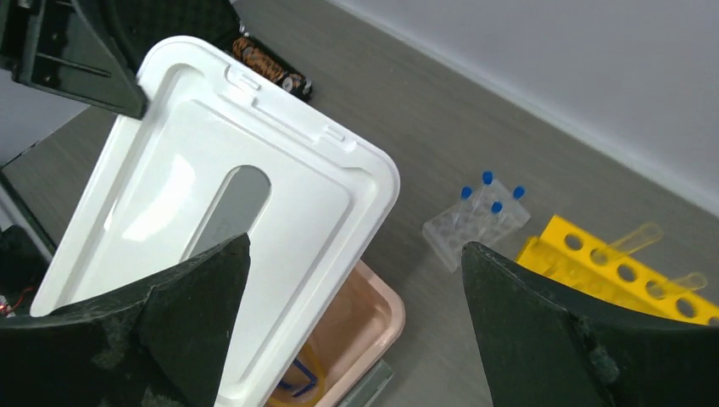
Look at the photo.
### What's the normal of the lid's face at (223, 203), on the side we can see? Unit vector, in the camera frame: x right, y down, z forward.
x=0.05, y=0.24, z=-0.97

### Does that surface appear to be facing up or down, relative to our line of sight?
Down.

